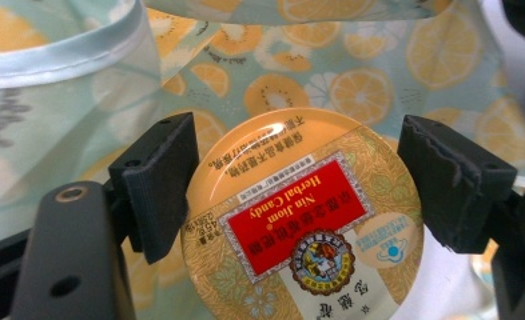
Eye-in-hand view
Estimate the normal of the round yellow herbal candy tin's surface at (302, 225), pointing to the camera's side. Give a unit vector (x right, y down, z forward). x=-0.06, y=-0.10, z=-0.99
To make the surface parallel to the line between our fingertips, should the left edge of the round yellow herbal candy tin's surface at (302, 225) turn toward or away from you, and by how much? Turn it 1° toward me
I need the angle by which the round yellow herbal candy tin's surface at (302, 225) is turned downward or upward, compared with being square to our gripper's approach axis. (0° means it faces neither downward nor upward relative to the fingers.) 23° up
